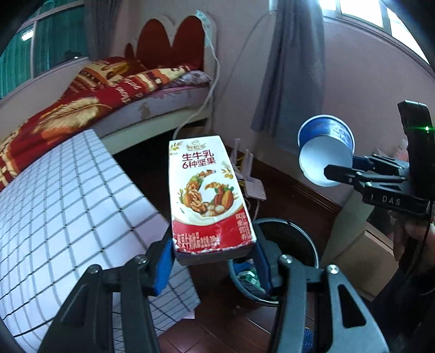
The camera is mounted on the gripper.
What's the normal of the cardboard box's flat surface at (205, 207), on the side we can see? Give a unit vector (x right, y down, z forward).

(-0.01, -0.65, -0.76)

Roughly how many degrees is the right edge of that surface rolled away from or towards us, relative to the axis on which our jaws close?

3° towards us

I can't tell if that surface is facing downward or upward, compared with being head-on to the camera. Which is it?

upward

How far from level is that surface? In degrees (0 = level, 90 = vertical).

9°

